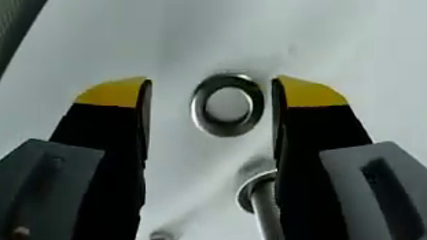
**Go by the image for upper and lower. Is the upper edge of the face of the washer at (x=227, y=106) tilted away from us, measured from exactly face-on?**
nope

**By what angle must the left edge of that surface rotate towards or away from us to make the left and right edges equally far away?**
turn it 5 degrees away from us

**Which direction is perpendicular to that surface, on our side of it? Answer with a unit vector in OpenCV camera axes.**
(0.04, 0.44, -0.90)

